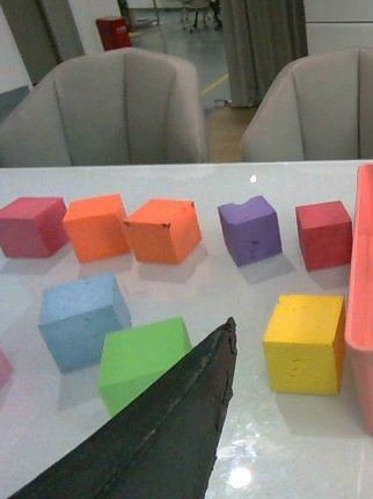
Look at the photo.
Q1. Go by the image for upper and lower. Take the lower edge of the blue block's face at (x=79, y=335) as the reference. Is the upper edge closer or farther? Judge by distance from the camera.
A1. closer

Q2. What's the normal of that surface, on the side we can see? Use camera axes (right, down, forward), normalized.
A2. [0.15, 0.51, -0.85]

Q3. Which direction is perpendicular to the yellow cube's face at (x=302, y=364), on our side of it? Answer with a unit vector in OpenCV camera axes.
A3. [-0.43, 0.55, -0.72]

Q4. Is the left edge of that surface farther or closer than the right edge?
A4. farther

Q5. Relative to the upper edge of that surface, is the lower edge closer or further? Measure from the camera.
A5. further

